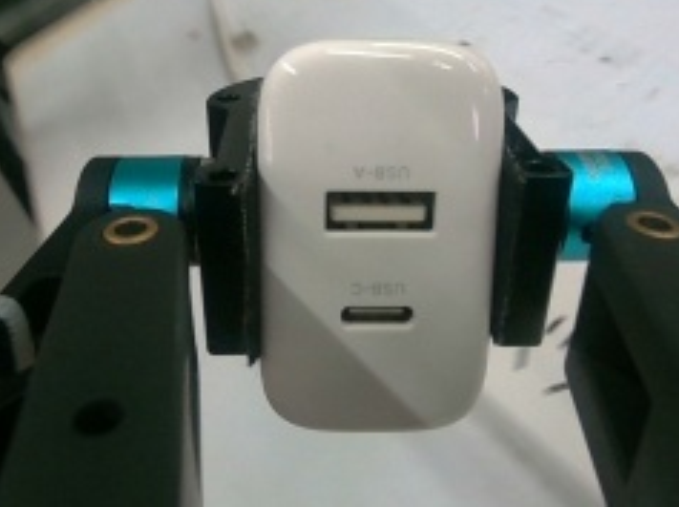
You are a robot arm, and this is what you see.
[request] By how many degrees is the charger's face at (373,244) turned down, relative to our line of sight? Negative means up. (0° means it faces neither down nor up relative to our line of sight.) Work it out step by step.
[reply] Normal (right, down, forward): x=0.01, y=0.34, z=-0.94
Result: 19
